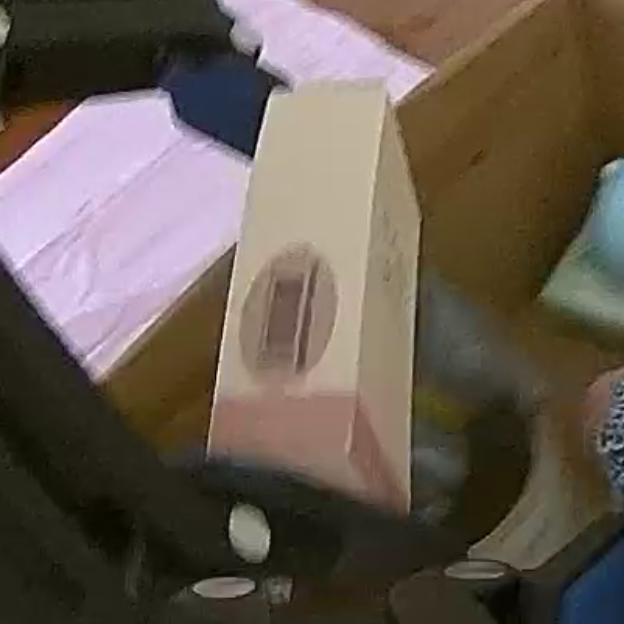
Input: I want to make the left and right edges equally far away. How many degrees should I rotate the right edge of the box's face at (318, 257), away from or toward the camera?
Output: turn it away from the camera by 17°
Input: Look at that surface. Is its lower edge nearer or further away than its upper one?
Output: nearer
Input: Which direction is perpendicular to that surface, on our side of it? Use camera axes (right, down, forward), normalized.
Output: [-0.25, -0.57, -0.78]
